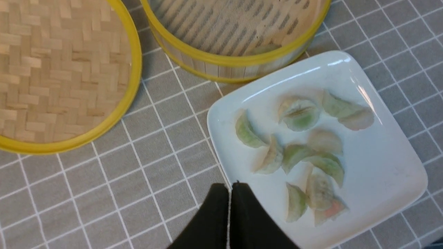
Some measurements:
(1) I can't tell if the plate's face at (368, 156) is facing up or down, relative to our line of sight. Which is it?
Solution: Up
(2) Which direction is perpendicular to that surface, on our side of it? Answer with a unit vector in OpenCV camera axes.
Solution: (0.00, -0.24, -0.97)
